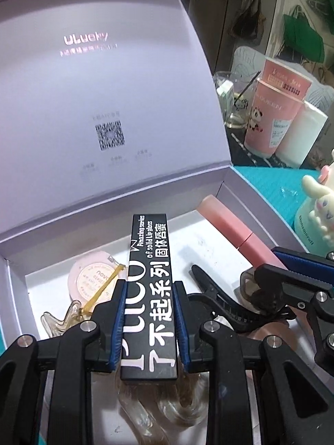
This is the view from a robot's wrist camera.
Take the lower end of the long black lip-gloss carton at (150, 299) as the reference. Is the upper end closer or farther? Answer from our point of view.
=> Farther
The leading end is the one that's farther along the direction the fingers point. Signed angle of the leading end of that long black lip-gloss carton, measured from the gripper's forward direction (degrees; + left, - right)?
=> 0
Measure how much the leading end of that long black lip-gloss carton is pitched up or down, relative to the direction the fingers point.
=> 31° up
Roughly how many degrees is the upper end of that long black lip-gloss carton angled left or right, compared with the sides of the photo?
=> 1° left
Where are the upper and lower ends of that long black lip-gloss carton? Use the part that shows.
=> (148, 214) and (151, 382)
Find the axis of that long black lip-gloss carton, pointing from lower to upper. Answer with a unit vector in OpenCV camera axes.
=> x=-0.08, y=-0.70, z=0.71
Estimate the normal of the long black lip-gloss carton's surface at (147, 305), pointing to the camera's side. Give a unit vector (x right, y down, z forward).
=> x=0.05, y=-0.71, z=-0.70
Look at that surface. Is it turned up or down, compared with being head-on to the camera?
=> Up
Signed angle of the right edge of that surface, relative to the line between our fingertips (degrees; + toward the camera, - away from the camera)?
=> 2
